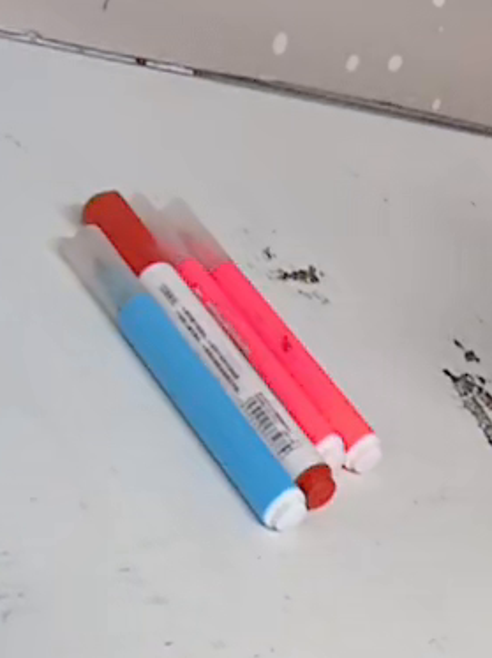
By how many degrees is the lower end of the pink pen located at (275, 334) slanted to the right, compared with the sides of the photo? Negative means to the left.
39
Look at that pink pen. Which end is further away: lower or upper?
Upper
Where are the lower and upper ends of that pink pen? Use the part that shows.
(379, 460) and (163, 197)
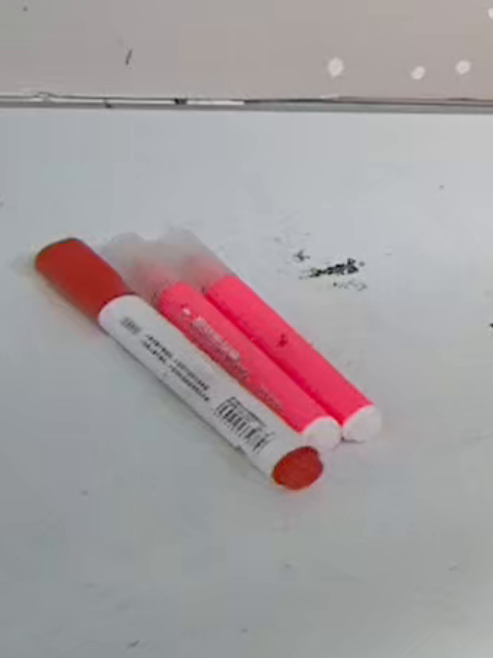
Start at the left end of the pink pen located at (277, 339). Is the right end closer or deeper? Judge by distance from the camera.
Closer
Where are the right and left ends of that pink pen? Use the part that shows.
(378, 433) and (165, 234)
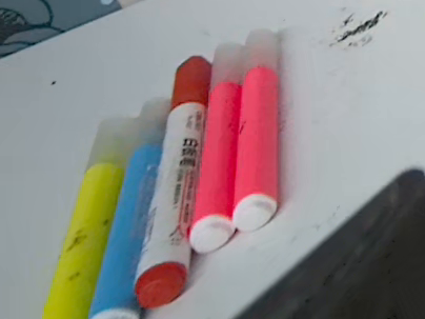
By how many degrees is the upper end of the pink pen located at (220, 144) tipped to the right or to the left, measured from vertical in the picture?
6° right
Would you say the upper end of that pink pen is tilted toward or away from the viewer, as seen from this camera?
Away
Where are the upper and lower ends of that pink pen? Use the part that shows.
(230, 44) and (208, 253)
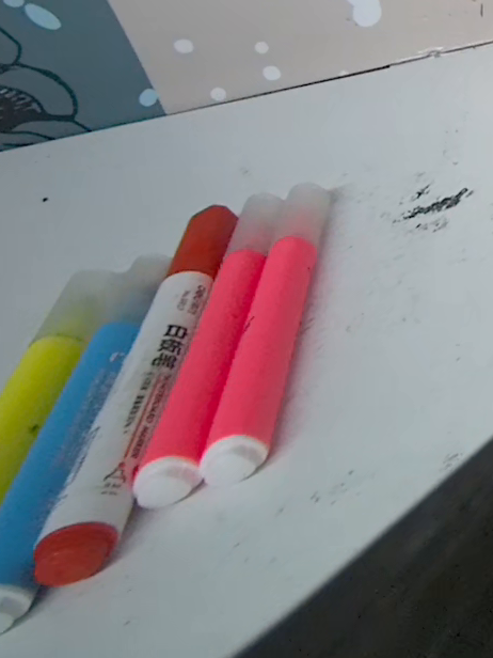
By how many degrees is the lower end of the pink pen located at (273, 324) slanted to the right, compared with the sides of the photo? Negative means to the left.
-17
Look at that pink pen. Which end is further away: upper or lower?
Upper
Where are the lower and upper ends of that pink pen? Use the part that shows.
(226, 484) and (315, 184)
